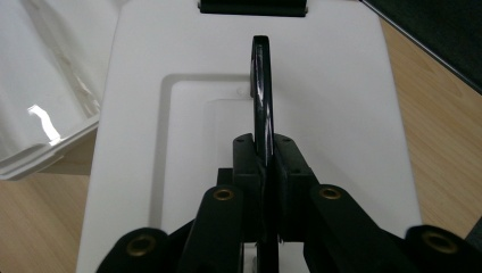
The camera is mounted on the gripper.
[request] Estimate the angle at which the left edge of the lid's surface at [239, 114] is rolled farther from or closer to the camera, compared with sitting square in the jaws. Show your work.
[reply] Normal (right, down, forward): x=0.06, y=-0.23, z=-0.97
Line between the fingertips: x=1.00, y=0.01, z=0.01
Result: 3° closer to the camera
